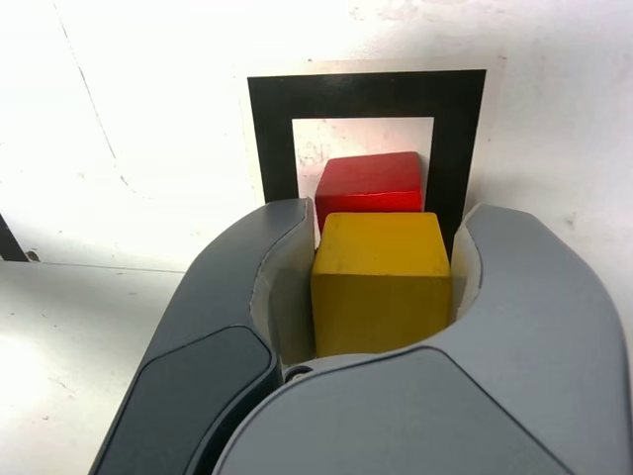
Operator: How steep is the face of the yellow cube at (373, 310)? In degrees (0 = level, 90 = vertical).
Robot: 11 degrees
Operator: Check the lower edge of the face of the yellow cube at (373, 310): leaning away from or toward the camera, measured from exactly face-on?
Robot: away
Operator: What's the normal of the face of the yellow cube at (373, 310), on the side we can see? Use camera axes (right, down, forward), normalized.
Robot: x=-0.15, y=0.39, z=-0.91
